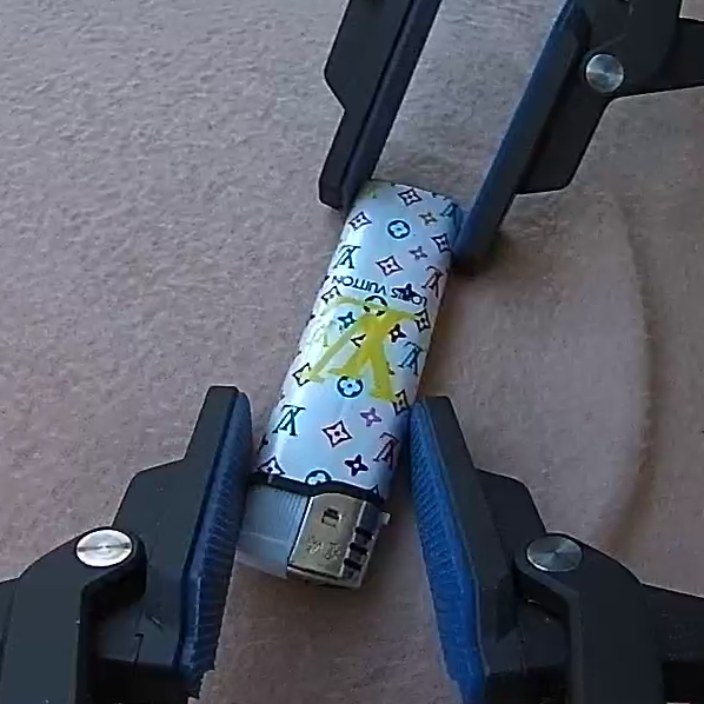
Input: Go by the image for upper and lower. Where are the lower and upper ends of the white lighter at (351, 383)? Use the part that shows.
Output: (285, 578) and (412, 186)
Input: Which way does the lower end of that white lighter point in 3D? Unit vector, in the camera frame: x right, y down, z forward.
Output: x=-0.28, y=0.86, z=-0.42
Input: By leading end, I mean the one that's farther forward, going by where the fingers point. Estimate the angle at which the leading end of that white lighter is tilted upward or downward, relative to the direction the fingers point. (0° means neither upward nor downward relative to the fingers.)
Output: Upward by 39 degrees.
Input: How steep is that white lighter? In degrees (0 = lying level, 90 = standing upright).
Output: 1 degree.
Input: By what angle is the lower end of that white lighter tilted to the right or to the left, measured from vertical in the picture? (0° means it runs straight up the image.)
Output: To the left by 18 degrees.
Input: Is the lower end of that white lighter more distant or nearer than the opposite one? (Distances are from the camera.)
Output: Nearer.
